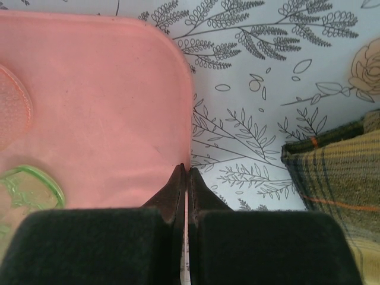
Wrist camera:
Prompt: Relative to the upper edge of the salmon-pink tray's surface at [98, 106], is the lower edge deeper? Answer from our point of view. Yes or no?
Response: Yes

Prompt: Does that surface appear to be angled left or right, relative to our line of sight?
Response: Left

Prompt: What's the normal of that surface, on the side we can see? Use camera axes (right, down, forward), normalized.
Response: (-0.20, 0.46, -0.87)

